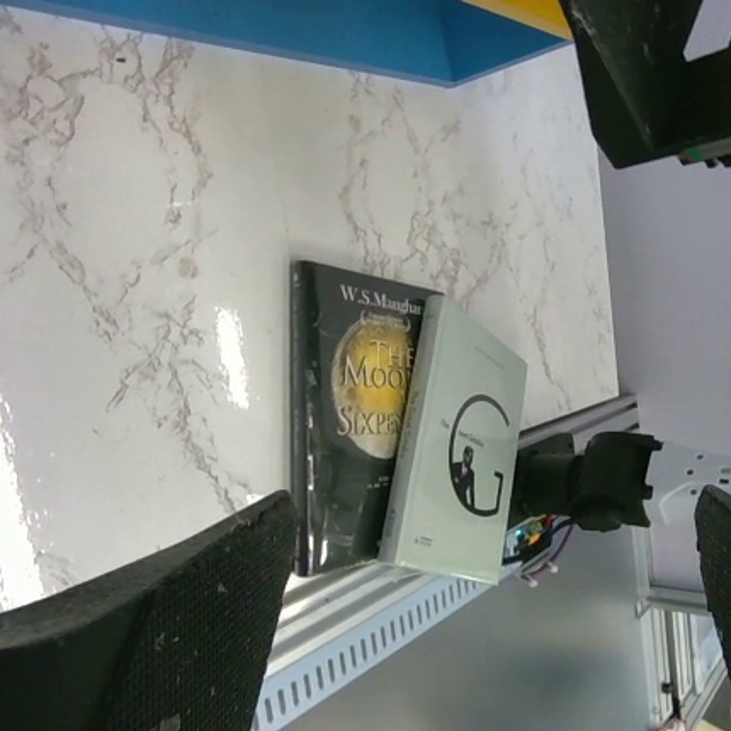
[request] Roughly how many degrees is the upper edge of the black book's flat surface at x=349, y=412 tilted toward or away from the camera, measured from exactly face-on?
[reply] 2 deg away.
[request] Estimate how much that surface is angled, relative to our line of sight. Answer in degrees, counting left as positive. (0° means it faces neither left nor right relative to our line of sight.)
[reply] -41
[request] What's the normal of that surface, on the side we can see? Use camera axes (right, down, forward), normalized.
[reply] (0.67, -0.07, -0.74)
